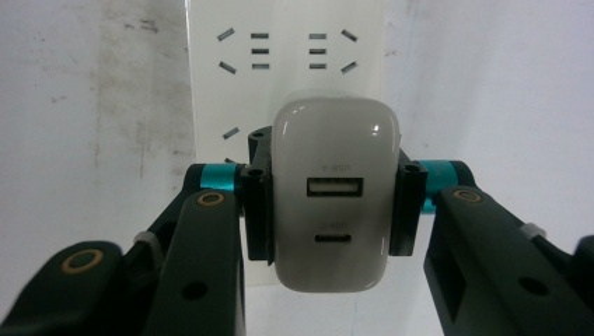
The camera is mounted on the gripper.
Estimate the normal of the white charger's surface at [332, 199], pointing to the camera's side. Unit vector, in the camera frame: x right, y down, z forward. x=-0.01, y=0.25, z=-0.97
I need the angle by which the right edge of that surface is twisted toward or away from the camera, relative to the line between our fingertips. 1 degree toward.
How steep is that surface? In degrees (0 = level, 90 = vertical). 8 degrees.
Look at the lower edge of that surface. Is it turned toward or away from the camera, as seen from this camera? Away.
